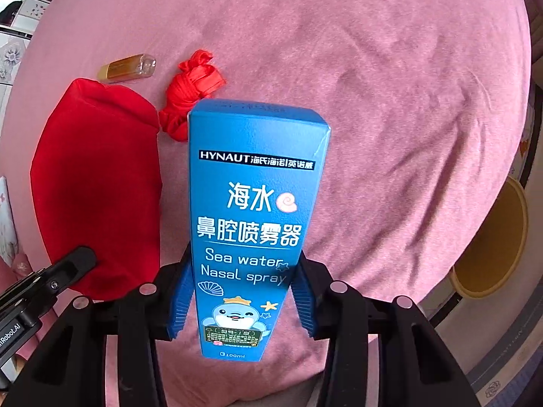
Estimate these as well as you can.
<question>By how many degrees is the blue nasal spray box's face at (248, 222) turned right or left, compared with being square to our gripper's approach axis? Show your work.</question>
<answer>Normal (right, down, forward): x=0.08, y=0.46, z=-0.89
Fingers: x=-0.13, y=-0.32, z=0.94
Result: left by 2°</answer>
